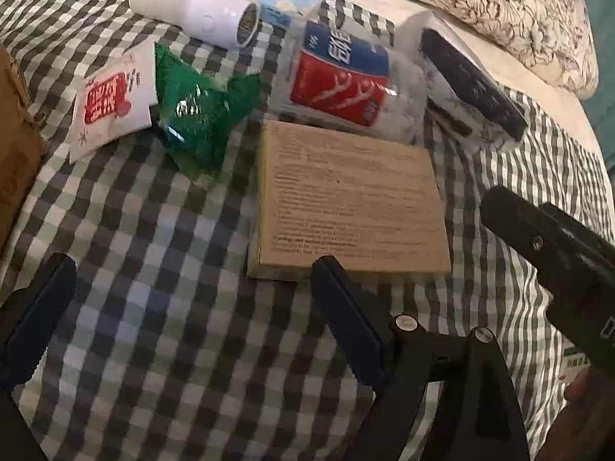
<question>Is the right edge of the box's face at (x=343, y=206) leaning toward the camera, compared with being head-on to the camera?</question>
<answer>No.</answer>
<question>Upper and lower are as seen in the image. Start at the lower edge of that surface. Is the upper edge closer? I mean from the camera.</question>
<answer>No.</answer>
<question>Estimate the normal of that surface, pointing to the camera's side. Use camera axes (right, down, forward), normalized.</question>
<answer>[0.34, -0.29, -0.90]</answer>
